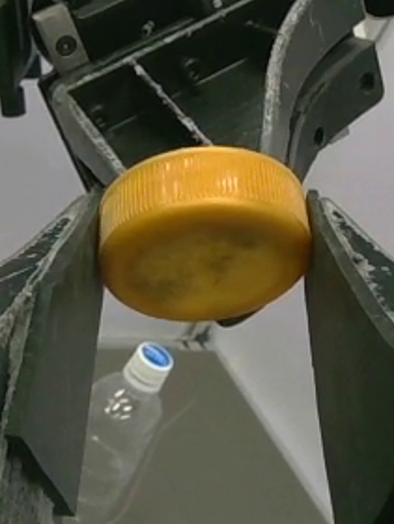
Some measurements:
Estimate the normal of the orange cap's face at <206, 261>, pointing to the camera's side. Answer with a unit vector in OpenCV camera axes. (0.05, 0.78, -0.62)
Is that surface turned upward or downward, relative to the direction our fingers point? upward
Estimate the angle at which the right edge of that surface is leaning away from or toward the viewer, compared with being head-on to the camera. away from the viewer by 6 degrees
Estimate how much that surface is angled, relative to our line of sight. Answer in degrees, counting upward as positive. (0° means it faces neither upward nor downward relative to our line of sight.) -52
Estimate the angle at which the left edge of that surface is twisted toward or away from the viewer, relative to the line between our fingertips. toward the viewer by 4 degrees
